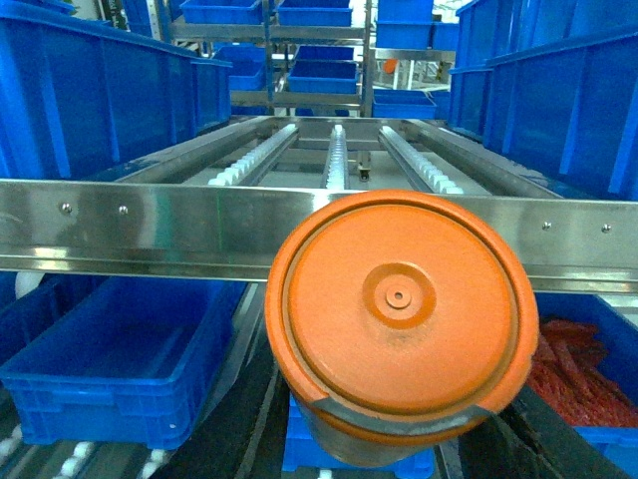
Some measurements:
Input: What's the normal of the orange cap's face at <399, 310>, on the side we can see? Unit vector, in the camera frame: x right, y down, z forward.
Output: [-0.03, -0.26, -0.96]
